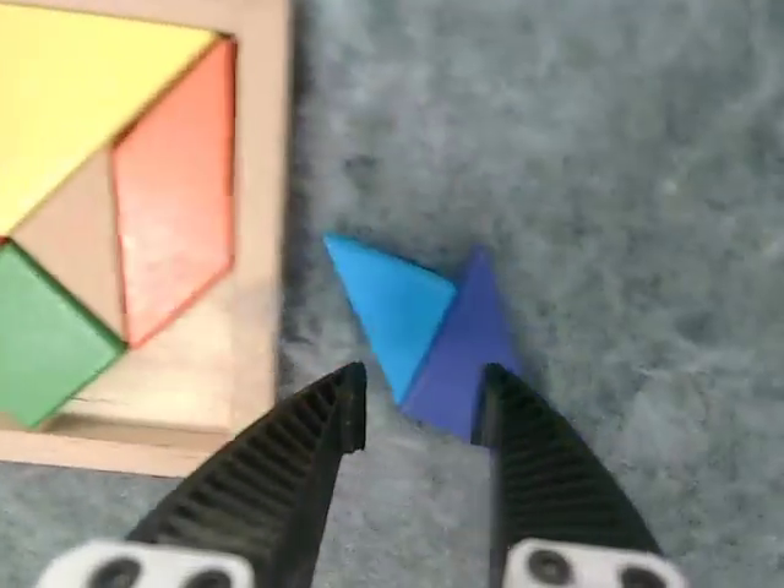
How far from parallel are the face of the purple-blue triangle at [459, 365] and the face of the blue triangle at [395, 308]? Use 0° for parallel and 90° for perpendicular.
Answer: 0 degrees.
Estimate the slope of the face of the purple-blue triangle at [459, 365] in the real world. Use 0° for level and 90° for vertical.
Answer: 3 degrees.
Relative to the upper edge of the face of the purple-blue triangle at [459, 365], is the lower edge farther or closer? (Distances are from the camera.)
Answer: Farther.
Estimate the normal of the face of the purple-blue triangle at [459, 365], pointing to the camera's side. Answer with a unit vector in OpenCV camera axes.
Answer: x=0.06, y=0.32, z=-0.95
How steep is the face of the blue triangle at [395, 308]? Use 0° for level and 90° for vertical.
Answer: 3 degrees.
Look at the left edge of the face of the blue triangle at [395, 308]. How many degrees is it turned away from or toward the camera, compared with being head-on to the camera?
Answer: 4 degrees toward.
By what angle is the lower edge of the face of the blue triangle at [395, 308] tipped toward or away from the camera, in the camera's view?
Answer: 20 degrees away.
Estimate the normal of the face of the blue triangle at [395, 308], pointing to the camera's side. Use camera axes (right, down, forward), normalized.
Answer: x=0.06, y=0.32, z=-0.94
